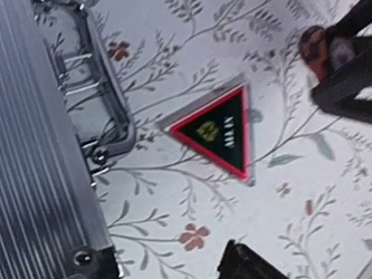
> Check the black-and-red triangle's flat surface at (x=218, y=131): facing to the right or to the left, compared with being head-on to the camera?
Right
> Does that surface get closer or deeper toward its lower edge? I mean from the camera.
Closer
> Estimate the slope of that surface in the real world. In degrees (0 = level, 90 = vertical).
2°
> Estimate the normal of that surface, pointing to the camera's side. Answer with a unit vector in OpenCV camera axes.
[0.32, -0.15, -0.93]
